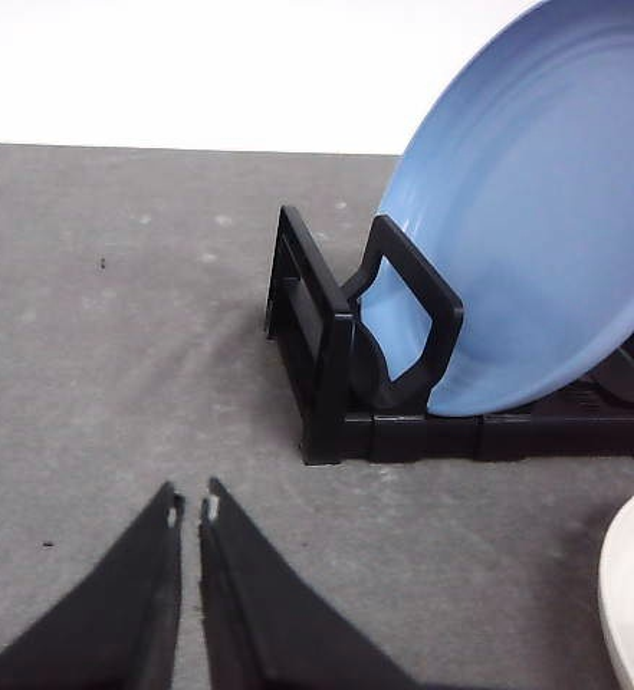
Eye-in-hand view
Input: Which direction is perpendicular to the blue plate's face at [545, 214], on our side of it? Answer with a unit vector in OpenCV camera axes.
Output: (-0.88, -0.25, -0.40)
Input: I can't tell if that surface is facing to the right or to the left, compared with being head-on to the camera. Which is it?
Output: To the left.
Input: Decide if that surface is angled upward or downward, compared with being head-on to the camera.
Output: Upward.
